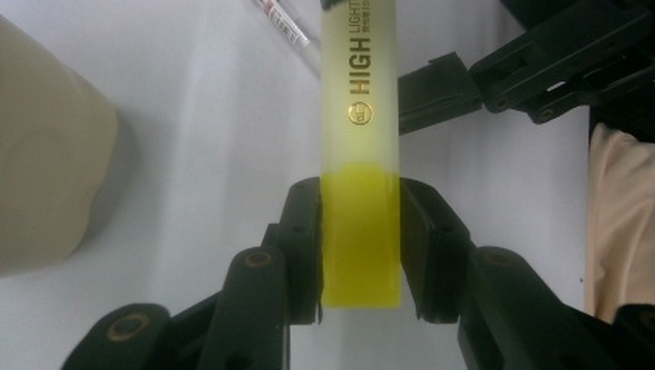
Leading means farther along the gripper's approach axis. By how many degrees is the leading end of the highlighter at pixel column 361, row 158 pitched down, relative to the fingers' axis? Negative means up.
-66
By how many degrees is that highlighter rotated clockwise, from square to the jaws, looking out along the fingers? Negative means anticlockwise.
-2
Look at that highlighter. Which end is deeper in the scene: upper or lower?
upper
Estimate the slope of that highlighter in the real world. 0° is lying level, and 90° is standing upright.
3°
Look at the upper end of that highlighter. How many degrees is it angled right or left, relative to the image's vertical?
3° left
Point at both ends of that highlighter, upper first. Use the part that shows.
column 354, row 0 and column 368, row 307
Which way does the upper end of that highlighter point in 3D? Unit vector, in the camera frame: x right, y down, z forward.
(-0.03, -0.99, 0.10)
